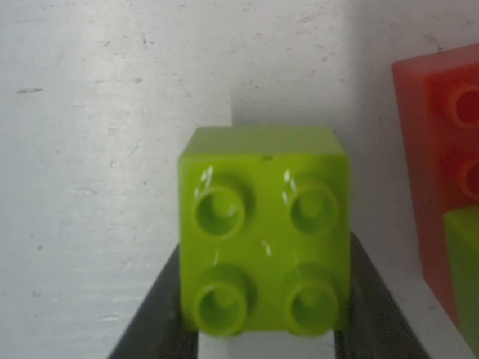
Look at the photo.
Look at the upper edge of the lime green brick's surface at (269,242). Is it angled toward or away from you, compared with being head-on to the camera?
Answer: toward me
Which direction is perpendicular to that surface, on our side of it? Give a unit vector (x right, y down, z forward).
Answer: [-0.01, 0.33, -0.94]
